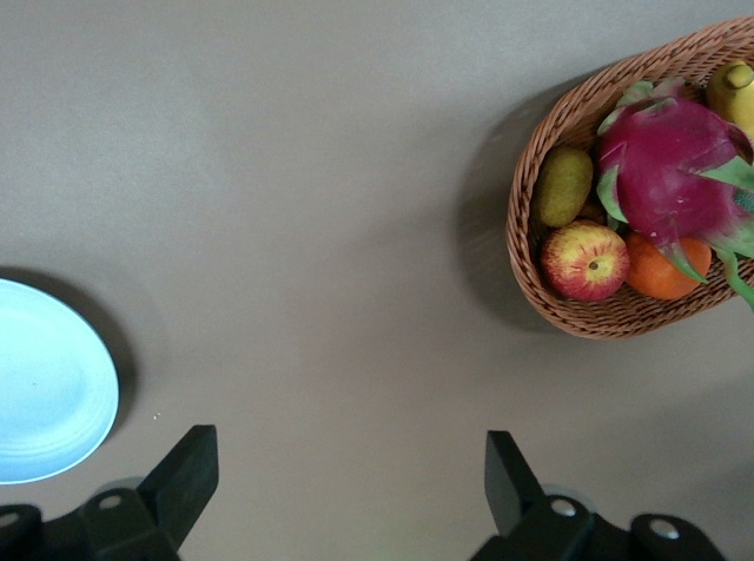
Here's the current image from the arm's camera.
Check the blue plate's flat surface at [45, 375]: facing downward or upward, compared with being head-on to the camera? down
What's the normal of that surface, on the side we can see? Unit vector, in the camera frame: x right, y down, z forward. x=0.10, y=0.28, z=-0.95
